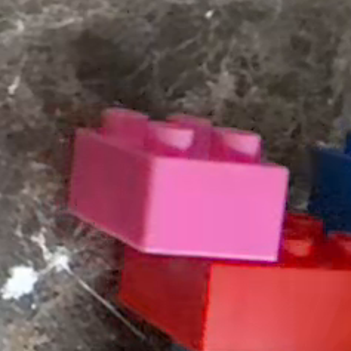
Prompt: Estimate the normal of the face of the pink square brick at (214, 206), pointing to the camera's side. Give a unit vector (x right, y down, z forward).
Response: x=0.52, y=0.23, z=-0.82

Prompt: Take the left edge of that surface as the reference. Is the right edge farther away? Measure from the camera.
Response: Yes.

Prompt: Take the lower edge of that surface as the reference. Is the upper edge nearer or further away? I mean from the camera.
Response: Nearer.

